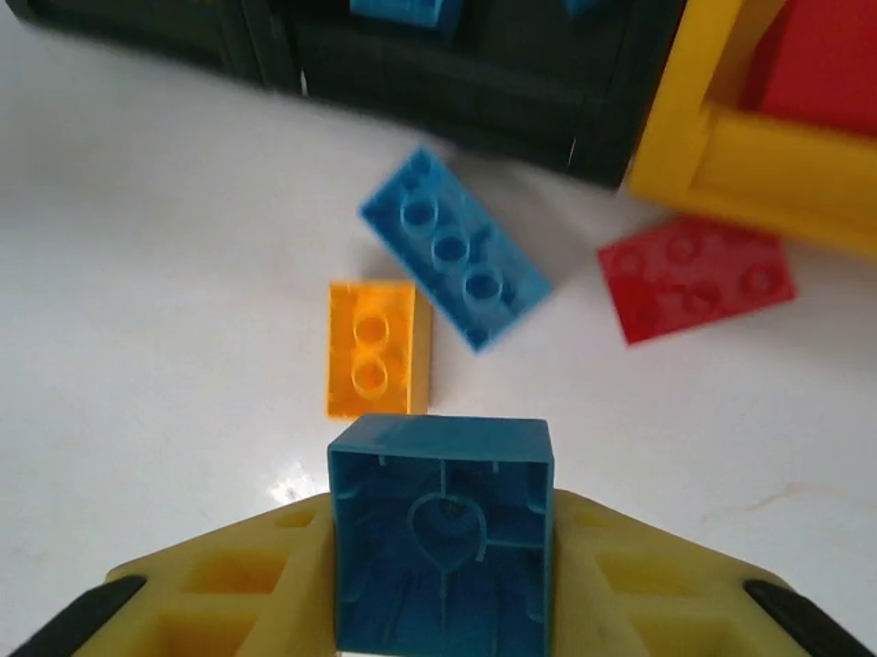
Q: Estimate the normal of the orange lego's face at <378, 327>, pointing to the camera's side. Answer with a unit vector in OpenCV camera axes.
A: (-0.28, 0.03, -0.96)
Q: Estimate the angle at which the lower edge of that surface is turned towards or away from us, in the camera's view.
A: Away from us by 2 degrees
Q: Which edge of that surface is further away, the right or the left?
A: The left edge
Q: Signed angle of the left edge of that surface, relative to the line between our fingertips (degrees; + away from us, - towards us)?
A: 16
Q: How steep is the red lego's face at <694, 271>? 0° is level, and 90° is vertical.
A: 2 degrees
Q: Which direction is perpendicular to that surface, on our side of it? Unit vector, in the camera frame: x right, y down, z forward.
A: (-0.30, 0.04, -0.95)
